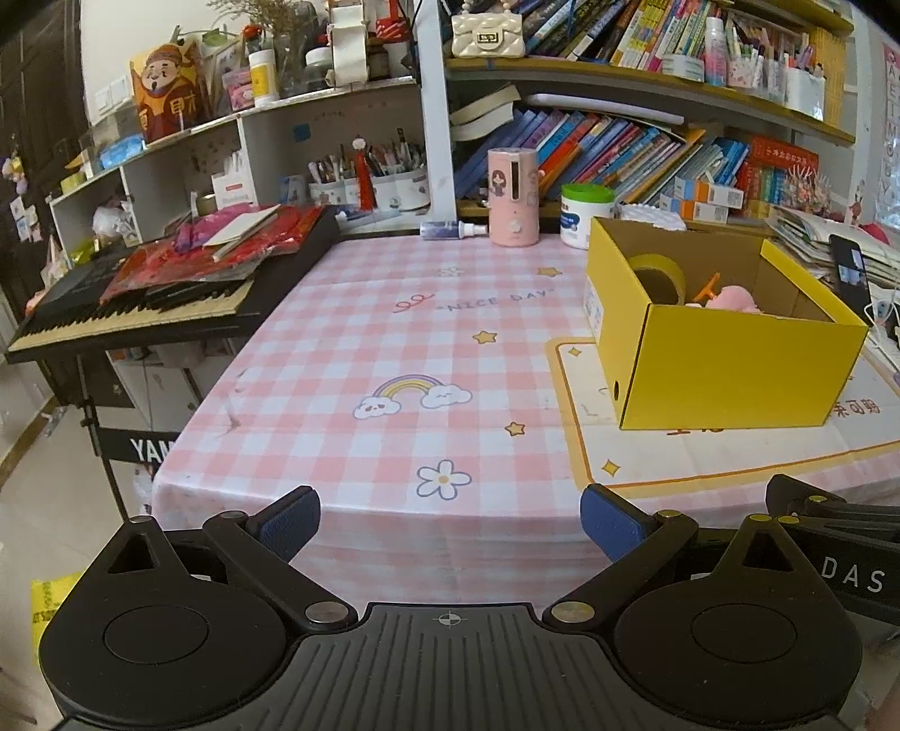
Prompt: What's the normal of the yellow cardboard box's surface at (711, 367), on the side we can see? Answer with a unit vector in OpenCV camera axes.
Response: [-0.11, 0.60, -0.79]

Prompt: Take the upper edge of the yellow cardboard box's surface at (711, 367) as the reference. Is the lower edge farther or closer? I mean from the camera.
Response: Farther

